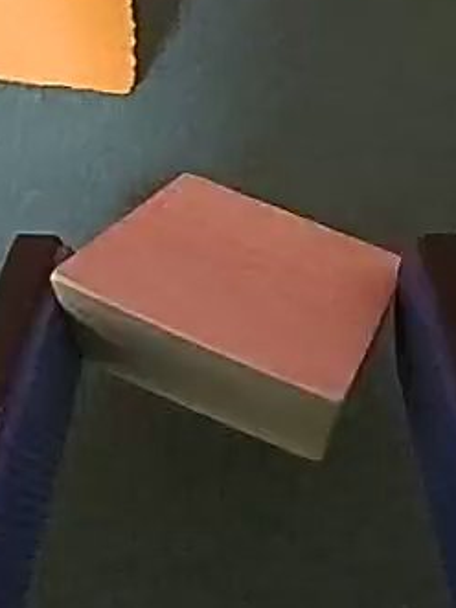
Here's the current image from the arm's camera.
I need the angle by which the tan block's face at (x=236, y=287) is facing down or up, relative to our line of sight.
51 degrees up.

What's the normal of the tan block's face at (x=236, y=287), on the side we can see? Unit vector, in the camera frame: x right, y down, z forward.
x=0.12, y=-0.76, z=-0.64

